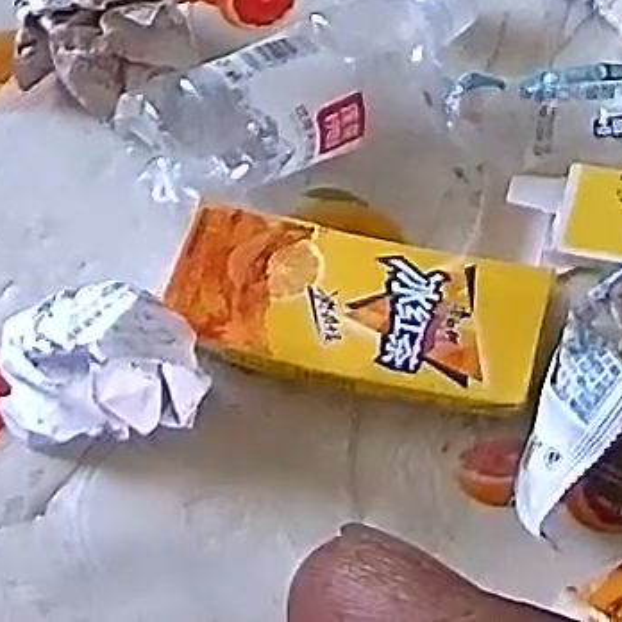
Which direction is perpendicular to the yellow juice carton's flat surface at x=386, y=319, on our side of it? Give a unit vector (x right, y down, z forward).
x=-0.11, y=-0.21, z=-0.97

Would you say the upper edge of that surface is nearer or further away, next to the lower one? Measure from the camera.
Further away.

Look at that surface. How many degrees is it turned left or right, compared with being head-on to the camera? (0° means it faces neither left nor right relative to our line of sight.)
Left by 3°.

